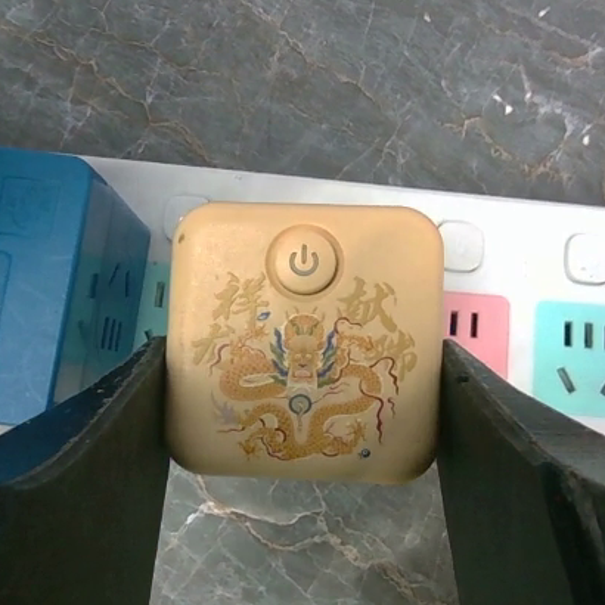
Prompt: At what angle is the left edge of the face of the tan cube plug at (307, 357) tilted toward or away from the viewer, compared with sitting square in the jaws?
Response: 2 deg away from the viewer

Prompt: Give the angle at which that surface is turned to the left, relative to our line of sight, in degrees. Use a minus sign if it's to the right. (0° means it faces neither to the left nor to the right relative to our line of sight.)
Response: 2

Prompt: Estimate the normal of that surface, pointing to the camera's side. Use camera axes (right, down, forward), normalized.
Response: (-0.05, -0.05, -1.00)

